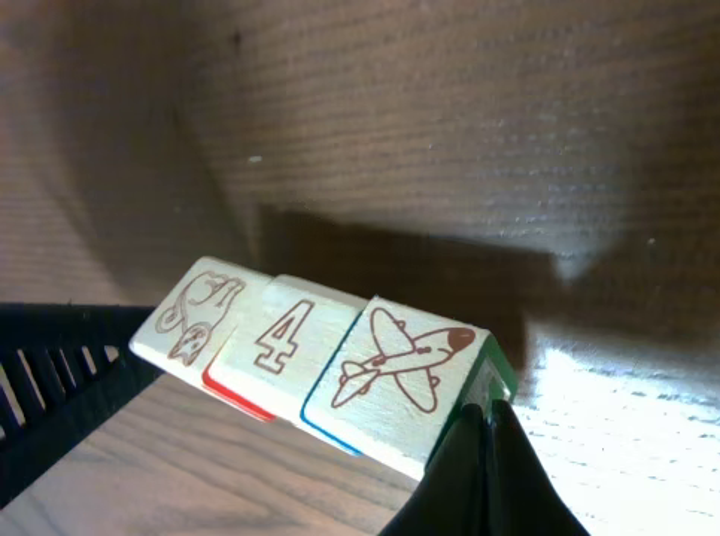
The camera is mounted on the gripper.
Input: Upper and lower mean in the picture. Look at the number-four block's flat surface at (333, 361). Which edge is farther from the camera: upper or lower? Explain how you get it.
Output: Normal (right, down, forward): (-0.42, -0.55, -0.73)
Result: Upper
